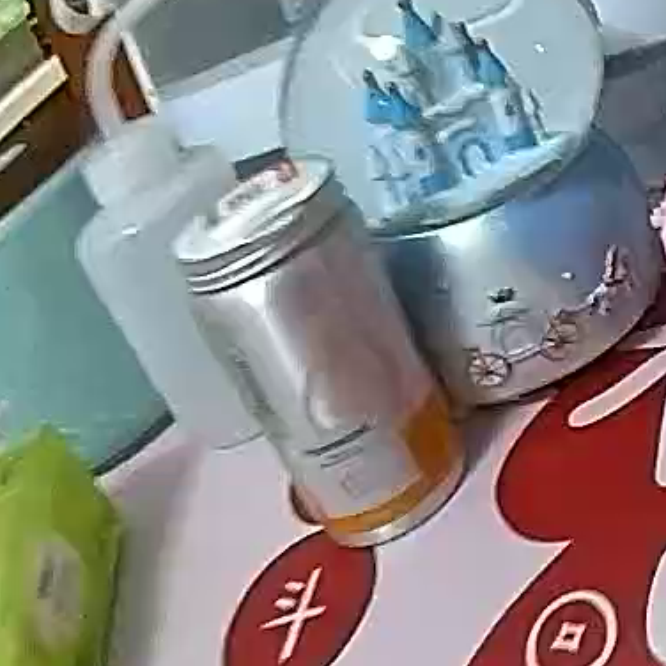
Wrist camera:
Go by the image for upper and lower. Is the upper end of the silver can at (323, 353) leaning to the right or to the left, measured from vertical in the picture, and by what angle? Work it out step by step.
Ends: upper (242, 179); lower (413, 526)
Result: left by 26°
